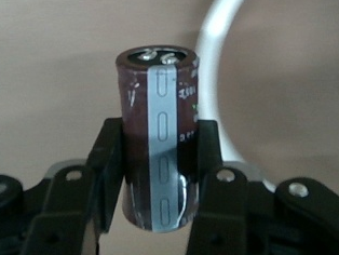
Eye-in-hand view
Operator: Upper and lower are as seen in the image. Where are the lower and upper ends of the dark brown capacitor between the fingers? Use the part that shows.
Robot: (164, 232) and (157, 45)
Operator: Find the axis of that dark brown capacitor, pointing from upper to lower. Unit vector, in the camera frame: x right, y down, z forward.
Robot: [0.04, 0.91, 0.42]
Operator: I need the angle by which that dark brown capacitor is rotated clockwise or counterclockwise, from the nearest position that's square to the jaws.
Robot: 0°
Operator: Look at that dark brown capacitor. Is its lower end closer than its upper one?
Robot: No
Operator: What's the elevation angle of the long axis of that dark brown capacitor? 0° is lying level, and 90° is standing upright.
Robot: 4°
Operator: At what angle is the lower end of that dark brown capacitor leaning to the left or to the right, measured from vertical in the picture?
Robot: To the right by 2°
